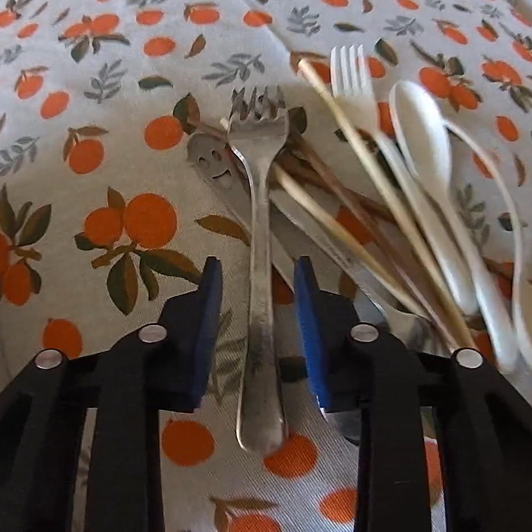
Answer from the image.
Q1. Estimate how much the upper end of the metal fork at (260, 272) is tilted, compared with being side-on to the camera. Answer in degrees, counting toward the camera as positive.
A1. -15

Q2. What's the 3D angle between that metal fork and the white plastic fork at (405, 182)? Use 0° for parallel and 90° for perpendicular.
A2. 16°

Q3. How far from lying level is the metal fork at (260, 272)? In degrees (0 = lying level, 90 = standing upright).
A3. 3°

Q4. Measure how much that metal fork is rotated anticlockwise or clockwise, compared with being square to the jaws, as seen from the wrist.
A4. anticlockwise by 1°

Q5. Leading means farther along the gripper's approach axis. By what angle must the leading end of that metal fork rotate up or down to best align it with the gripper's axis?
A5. turn it down by 49°

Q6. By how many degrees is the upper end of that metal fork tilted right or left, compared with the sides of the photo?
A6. left by 1°

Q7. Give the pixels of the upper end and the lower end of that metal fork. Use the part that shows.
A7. (258, 87) and (262, 455)

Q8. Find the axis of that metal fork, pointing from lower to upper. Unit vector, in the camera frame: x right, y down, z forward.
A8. (-0.02, -0.98, 0.21)

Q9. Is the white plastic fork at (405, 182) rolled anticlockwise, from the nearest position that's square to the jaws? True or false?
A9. true

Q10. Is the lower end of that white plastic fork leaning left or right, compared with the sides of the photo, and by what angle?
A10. right by 28°

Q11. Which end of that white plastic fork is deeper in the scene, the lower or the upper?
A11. the upper end

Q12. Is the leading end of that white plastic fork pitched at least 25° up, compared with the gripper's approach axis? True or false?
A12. true

